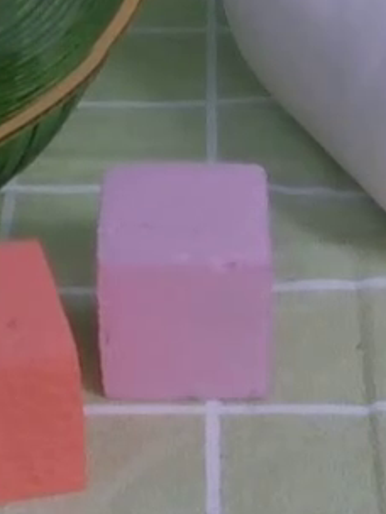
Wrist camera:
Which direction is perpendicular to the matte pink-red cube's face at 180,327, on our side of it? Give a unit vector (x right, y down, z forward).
[0.01, 0.60, -0.80]
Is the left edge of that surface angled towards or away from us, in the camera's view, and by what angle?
0°.
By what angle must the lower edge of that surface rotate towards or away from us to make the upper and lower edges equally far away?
Turn it 39° towards us.
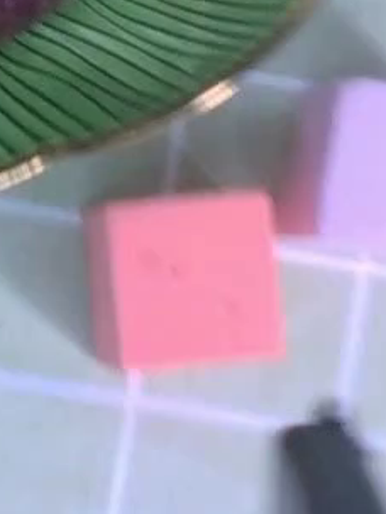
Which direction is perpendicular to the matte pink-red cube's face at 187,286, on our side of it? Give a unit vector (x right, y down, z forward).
[0.22, 0.11, -0.97]
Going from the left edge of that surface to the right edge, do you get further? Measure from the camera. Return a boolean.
True
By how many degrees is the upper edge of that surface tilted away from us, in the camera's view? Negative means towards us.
-7
